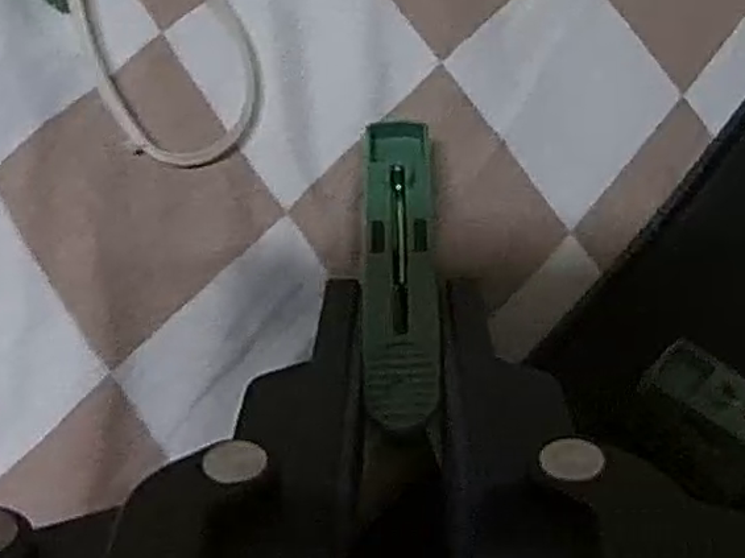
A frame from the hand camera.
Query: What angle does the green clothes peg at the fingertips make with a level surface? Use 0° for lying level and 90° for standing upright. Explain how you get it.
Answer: Ends: upper (396, 121); lower (401, 434)
Axis, lower to upper (right, down, forward): (0.00, -0.92, 0.39)
Up: (0.18, -0.13, -0.97)
Result: 15°
